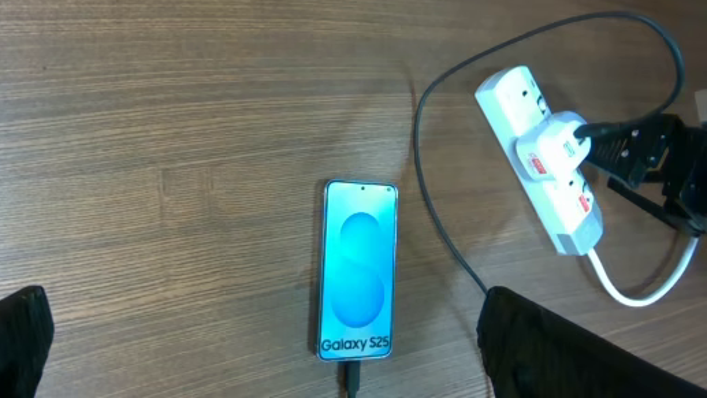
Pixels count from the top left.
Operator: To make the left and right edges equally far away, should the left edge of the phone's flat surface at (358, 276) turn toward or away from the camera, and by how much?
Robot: Turn it away from the camera by 32 degrees
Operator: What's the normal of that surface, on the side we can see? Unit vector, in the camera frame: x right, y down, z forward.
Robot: x=0.51, y=0.00, z=-0.86
